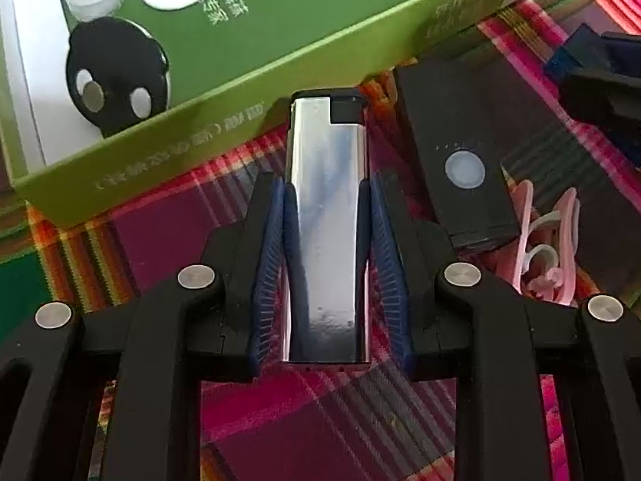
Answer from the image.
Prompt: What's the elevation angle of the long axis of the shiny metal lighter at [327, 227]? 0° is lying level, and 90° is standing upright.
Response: 2°

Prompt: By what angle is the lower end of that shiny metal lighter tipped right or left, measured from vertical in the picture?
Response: left by 2°

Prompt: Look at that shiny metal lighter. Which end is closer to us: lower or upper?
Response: lower

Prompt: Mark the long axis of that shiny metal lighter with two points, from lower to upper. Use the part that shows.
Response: [322, 365] and [331, 89]

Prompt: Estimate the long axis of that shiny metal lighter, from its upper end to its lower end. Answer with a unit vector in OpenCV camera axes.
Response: [-0.03, 0.96, -0.26]

